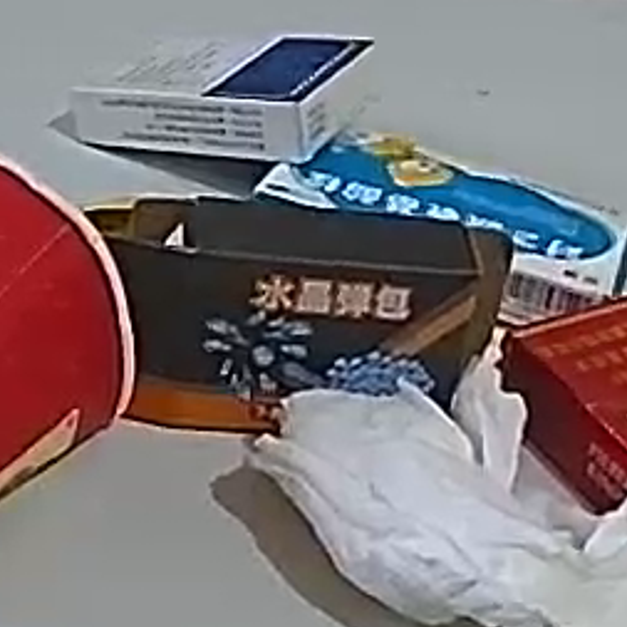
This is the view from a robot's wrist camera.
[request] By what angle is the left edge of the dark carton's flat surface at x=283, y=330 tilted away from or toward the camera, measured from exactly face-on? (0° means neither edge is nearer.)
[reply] toward by 3 degrees
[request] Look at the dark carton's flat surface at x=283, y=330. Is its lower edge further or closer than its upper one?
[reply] further
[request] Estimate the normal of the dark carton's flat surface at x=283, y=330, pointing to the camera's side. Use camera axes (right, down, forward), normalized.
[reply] x=0.07, y=0.50, z=-0.87
